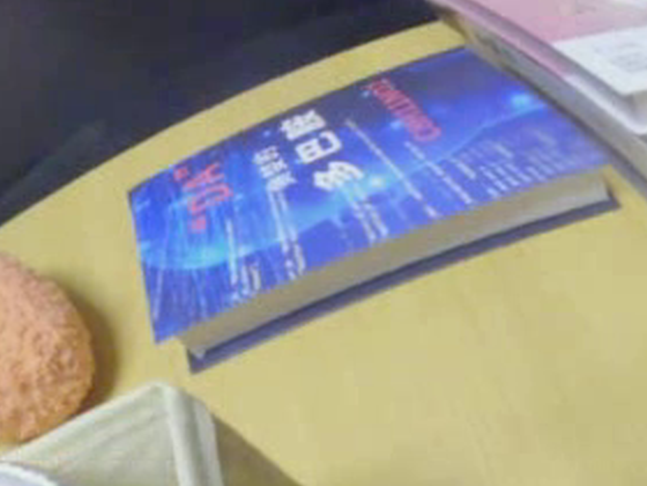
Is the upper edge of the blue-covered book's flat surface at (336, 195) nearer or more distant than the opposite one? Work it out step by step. Normal (right, down, forward): [-0.40, -0.64, -0.65]
Result: More distant.
